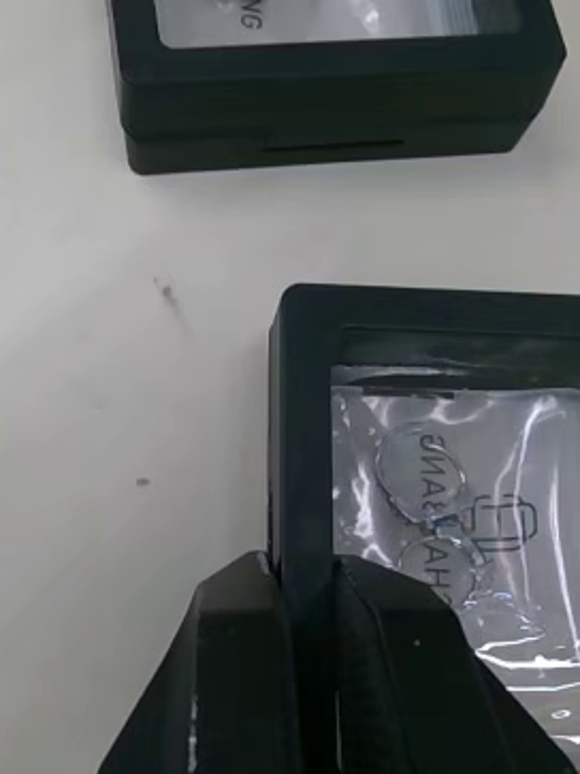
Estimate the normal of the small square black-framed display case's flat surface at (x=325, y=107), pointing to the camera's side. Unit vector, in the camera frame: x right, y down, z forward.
[0.16, 0.82, -0.54]
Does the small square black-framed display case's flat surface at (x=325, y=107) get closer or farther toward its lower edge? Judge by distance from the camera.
Farther.
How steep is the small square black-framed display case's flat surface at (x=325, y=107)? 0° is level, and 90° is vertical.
81°.
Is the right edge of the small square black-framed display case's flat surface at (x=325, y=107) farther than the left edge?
Yes.
